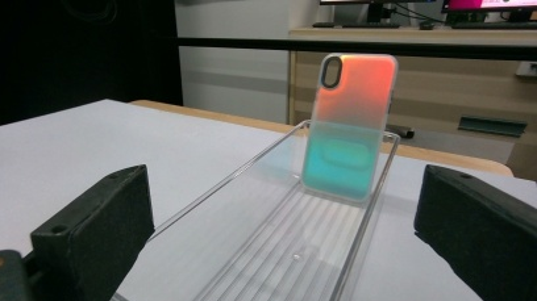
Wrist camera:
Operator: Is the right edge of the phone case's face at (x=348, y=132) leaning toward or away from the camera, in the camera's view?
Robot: toward
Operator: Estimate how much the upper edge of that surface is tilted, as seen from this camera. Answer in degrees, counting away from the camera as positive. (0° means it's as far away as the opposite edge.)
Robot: -3
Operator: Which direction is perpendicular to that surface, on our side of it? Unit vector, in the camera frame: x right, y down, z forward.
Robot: [-0.43, 0.11, -0.90]
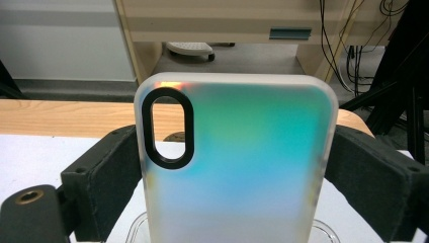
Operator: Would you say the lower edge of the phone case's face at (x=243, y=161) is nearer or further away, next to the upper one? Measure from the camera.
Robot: further away
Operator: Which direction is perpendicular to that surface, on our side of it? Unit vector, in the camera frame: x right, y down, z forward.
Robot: [-0.04, 0.41, -0.91]
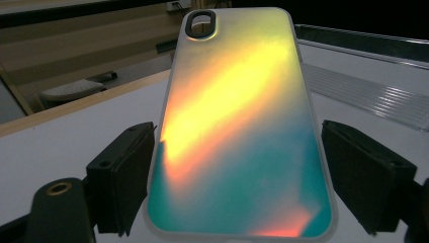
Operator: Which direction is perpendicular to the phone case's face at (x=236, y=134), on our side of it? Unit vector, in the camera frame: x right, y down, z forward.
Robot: [-0.06, -0.53, -0.85]
